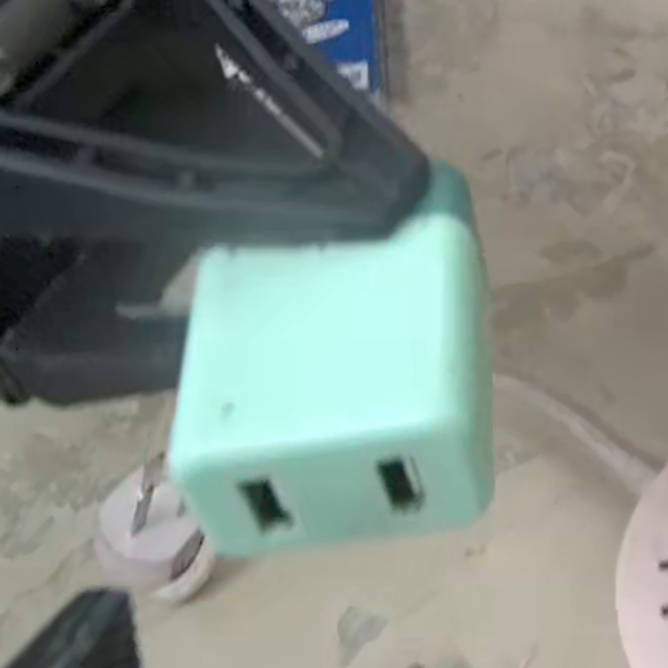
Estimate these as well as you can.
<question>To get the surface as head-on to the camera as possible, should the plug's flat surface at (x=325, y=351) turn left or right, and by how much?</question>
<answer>Turn it 17 degrees right.</answer>
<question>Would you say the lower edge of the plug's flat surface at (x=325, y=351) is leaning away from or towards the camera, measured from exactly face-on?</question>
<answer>Towards.</answer>
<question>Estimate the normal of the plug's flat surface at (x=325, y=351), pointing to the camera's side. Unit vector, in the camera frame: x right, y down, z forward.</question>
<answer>x=-0.25, y=-0.55, z=-0.80</answer>
